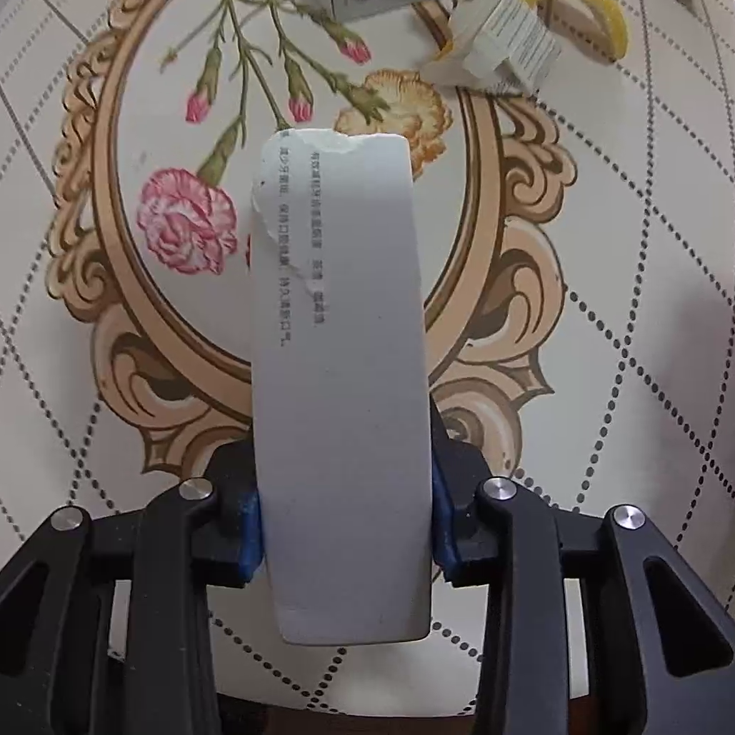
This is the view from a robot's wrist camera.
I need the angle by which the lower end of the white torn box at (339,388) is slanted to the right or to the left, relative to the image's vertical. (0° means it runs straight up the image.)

3° right

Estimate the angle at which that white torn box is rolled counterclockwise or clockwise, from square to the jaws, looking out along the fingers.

3° CCW

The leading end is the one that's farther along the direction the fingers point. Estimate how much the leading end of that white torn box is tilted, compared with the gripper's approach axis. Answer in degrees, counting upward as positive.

64

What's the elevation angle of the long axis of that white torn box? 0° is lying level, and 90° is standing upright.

2°

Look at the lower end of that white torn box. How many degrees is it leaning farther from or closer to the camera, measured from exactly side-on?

3° farther

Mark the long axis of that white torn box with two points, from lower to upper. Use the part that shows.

(352,646) and (328,126)

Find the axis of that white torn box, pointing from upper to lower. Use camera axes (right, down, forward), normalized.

x=0.05, y=1.00, z=0.00

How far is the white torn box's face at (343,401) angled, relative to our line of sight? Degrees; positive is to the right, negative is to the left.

0

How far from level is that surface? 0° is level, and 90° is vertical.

4°

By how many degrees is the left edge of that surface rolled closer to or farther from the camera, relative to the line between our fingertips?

0°

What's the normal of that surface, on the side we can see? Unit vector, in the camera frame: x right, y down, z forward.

x=0.06, y=0.00, z=-1.00

